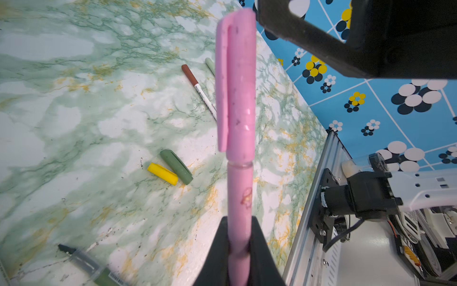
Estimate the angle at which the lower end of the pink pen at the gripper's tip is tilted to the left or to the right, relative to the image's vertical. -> to the right by 1 degree
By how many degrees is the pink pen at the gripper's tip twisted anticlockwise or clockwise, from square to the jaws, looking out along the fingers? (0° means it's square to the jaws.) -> anticlockwise by 1 degree
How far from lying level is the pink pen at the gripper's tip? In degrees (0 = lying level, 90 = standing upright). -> 30 degrees
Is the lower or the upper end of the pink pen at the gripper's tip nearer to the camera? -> the upper end
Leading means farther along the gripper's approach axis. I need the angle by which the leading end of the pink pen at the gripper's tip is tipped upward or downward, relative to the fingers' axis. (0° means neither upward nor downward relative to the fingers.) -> upward by 73 degrees
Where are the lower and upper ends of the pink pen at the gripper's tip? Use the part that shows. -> <241, 285> and <234, 9>
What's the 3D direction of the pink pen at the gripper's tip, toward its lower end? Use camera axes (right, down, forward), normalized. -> (0.04, 0.97, 0.23)
